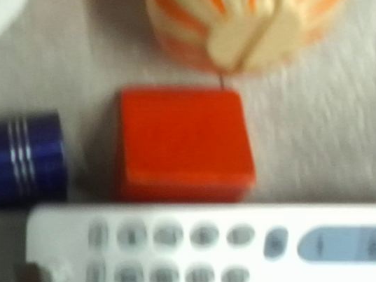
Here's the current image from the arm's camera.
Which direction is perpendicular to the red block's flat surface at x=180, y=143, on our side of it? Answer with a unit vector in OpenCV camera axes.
x=0.17, y=-0.60, z=-0.78
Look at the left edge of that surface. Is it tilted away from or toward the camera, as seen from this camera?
Toward.
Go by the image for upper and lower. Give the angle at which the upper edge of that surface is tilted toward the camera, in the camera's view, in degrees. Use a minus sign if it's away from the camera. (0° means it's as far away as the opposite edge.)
-37
